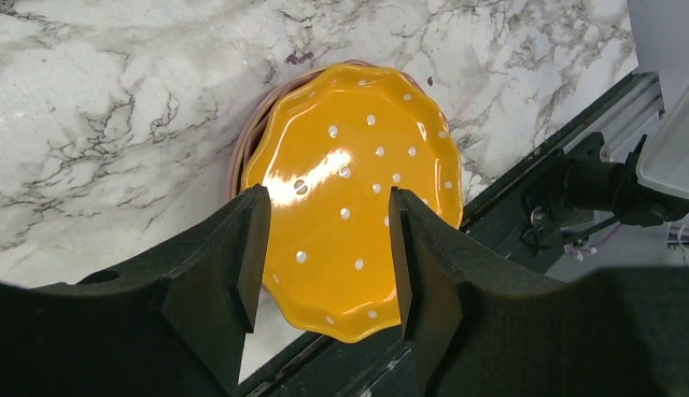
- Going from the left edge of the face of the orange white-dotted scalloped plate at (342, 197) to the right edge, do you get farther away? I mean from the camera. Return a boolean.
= True
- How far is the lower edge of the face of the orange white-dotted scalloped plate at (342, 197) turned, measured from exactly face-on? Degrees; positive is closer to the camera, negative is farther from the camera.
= -7
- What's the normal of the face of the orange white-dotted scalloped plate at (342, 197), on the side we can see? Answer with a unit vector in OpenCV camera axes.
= x=0.58, y=0.10, z=-0.81
